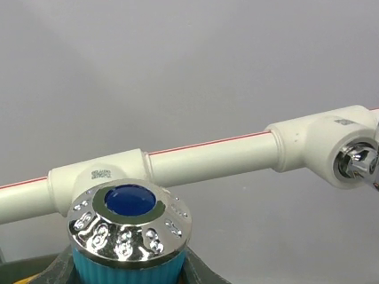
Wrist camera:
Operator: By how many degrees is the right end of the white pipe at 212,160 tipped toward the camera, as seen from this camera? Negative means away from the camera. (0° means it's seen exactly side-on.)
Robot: -16
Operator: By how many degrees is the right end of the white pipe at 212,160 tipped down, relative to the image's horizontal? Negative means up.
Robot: -12
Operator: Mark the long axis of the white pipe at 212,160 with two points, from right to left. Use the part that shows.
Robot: 277,146 and 151,173
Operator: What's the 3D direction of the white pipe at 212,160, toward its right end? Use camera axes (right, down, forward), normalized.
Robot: (0.96, -0.19, 0.22)
